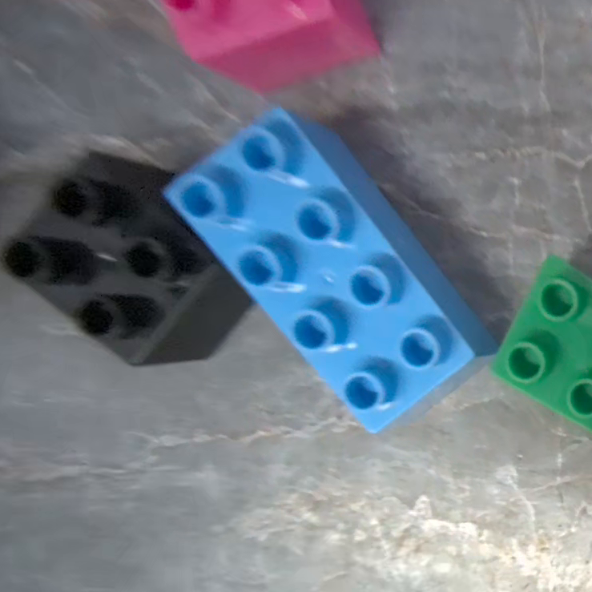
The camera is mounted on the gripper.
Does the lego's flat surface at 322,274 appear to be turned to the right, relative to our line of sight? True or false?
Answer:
false
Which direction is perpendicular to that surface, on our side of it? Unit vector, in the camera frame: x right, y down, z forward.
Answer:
(-0.57, 0.01, -0.82)
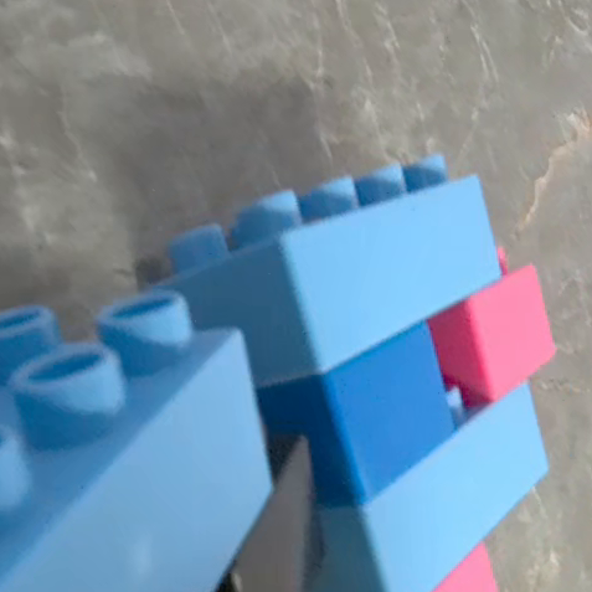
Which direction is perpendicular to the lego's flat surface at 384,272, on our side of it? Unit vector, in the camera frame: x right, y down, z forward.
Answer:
(0.74, -0.23, -0.63)
